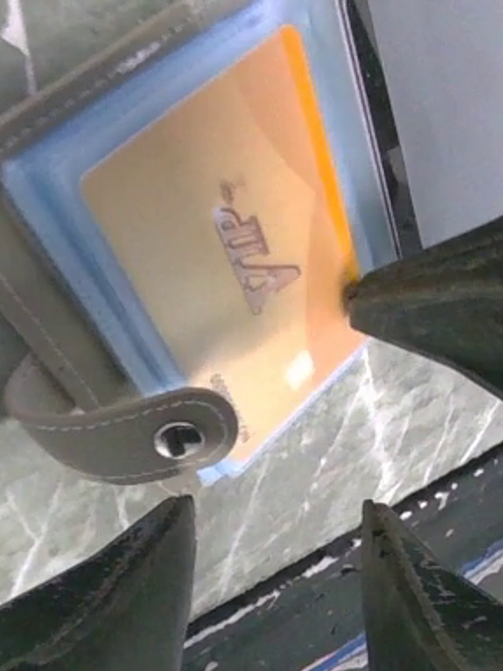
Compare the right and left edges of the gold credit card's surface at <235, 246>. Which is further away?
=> The right edge
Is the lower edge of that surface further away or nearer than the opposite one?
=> Further away
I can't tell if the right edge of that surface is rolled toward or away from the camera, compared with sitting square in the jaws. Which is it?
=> Away from the camera
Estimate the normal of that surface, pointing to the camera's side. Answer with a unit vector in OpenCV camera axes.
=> [0.59, 0.39, -0.71]
